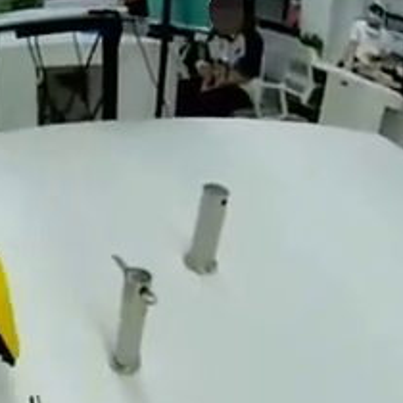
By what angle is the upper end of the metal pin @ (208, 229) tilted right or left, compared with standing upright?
1° right.
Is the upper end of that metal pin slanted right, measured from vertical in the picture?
Yes.
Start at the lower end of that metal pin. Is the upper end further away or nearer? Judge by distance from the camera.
Nearer.
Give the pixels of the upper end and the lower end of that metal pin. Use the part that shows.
(218, 184) and (197, 273)
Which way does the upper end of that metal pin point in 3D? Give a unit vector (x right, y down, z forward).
(0.19, -0.89, -0.42)
